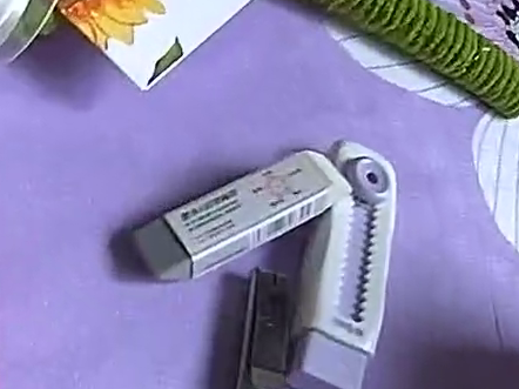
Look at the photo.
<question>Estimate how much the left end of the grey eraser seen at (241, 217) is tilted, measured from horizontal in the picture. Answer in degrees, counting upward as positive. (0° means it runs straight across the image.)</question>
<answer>-27</answer>
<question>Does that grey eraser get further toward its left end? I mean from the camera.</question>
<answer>nope</answer>
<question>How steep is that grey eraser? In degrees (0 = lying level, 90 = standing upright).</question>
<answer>13 degrees</answer>
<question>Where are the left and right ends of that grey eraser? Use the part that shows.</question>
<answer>(141, 267) and (340, 164)</answer>
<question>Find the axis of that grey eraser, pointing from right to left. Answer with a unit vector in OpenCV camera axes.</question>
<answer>x=-0.82, y=0.40, z=-0.40</answer>
